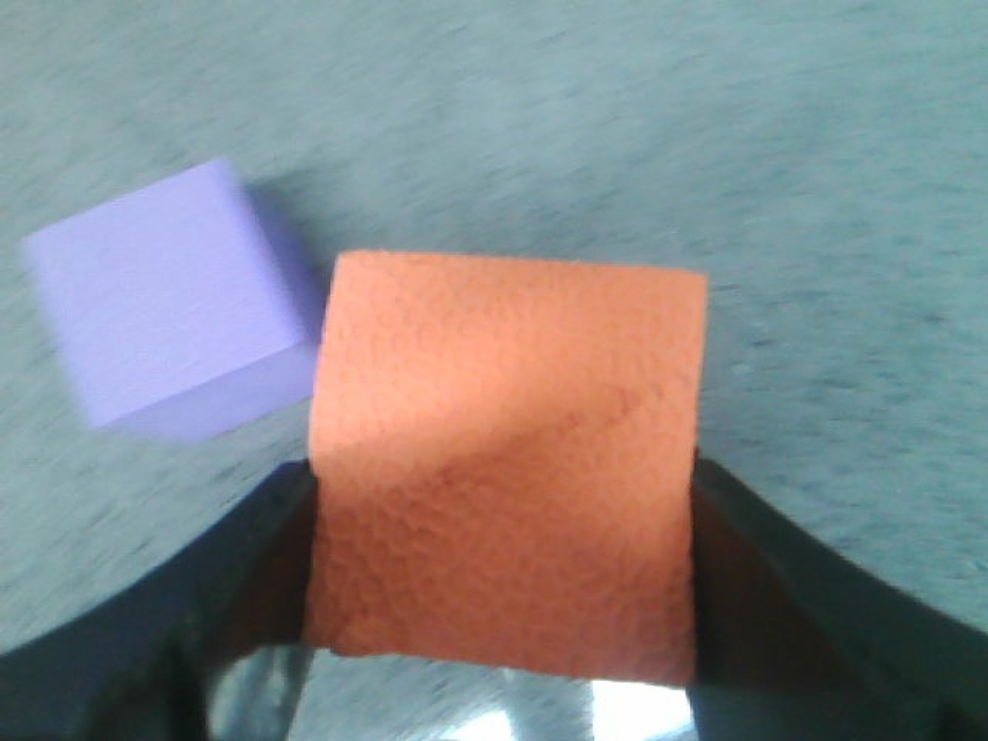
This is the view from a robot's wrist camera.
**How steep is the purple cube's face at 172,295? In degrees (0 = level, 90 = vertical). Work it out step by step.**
Normal (right, down, forward): (-0.08, -0.17, -0.98)
Up: (-0.05, -0.17, -0.98)
Result: 2 degrees

